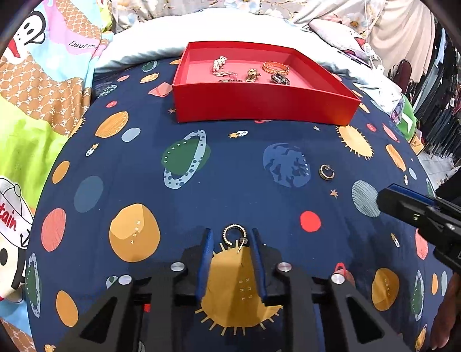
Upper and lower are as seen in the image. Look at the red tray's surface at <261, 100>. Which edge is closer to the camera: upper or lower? upper
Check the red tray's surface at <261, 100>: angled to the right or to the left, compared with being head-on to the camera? right
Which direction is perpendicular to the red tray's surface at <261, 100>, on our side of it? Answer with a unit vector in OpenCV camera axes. [0.13, 0.83, -0.54]
